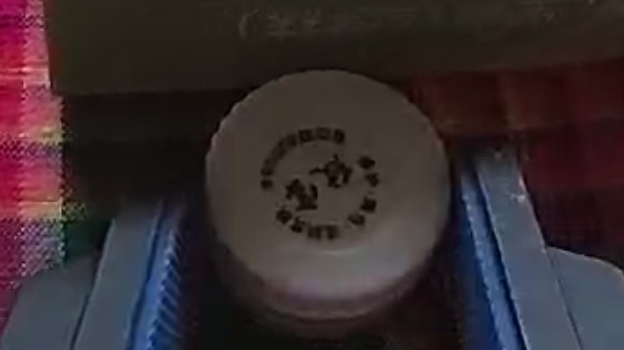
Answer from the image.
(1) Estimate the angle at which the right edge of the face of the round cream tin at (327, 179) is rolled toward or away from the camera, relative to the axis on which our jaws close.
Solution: 0°
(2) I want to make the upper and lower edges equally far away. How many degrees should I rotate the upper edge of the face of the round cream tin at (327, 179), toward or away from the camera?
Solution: Turn it toward the camera by 25°
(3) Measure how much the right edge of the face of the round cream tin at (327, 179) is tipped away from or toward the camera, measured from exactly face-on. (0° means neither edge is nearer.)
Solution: Away by 1°
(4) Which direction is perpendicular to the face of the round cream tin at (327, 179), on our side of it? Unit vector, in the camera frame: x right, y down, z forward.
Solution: [0.01, -0.42, -0.91]
